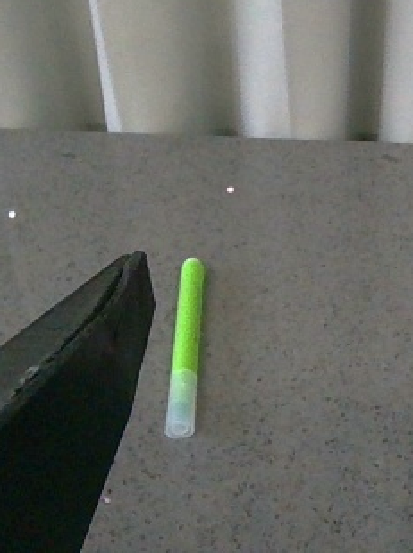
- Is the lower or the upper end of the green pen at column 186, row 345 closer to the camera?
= Lower.
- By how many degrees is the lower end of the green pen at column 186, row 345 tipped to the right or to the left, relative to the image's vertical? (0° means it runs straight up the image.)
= Left by 4°.
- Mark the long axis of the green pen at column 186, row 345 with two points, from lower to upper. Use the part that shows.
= column 180, row 437 and column 191, row 258
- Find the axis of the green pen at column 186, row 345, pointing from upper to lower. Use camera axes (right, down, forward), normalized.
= [-0.01, 0.69, -0.72]
